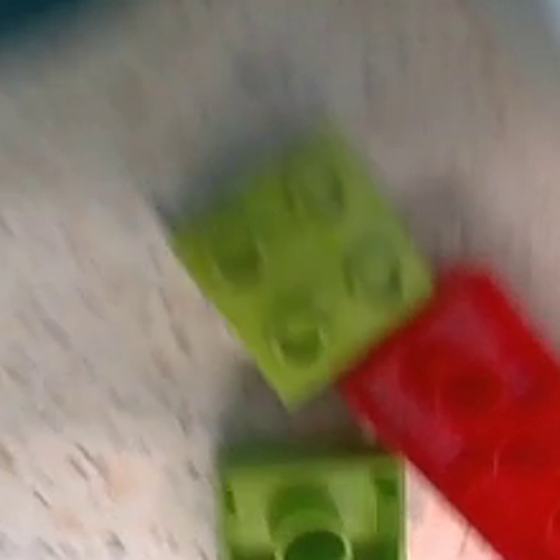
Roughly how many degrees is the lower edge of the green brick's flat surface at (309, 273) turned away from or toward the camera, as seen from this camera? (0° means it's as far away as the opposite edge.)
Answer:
4 degrees away
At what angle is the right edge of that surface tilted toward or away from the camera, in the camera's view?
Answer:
6 degrees away
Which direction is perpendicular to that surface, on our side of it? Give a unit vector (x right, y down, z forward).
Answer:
(0.08, 0.08, -0.99)
